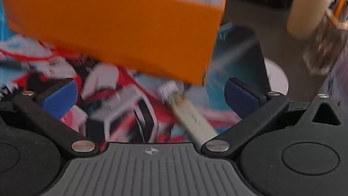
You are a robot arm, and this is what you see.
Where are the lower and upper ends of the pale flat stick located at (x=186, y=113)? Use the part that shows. (x=209, y=141) and (x=163, y=84)
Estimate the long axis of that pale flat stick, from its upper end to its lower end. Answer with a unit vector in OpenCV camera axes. (0.57, 0.71, -0.42)
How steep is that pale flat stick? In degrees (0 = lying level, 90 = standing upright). 1 degree.
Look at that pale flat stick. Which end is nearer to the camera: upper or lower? The lower end.
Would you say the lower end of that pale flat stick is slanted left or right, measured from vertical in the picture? Right.
